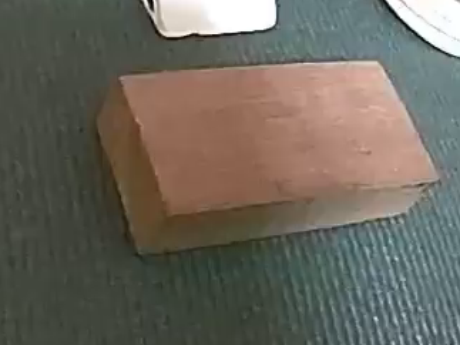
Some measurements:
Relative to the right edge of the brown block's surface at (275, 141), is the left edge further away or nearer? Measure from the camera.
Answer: Nearer
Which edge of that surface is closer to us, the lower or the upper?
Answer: The lower edge
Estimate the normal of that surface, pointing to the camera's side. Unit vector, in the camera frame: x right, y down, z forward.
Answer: x=0.42, y=-0.53, z=-0.74
